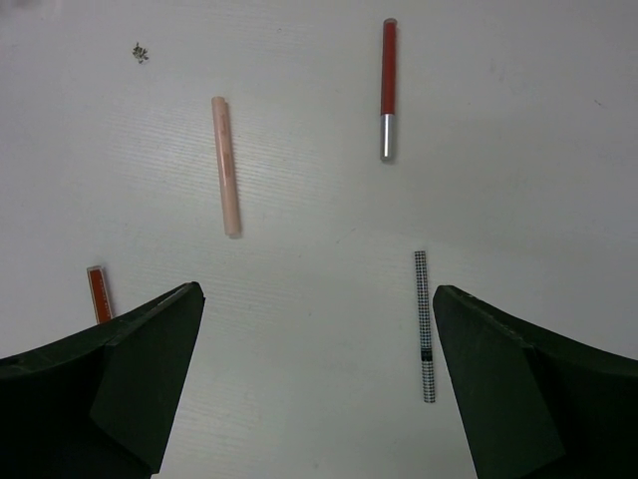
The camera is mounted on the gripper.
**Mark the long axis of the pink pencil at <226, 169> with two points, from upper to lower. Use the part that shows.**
<220, 96> and <233, 238>

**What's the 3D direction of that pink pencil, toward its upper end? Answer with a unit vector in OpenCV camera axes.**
x=-0.12, y=-0.99, z=0.09

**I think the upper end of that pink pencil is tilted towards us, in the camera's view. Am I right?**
no

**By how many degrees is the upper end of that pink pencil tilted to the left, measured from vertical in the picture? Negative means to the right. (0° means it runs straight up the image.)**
5

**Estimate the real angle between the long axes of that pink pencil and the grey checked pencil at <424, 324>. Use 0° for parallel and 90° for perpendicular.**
4 degrees

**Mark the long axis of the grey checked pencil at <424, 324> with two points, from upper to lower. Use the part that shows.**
<420, 250> and <429, 402>

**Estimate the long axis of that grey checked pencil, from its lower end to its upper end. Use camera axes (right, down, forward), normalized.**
x=-0.04, y=-1.00, z=0.08

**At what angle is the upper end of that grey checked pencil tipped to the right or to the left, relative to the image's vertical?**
4 degrees left

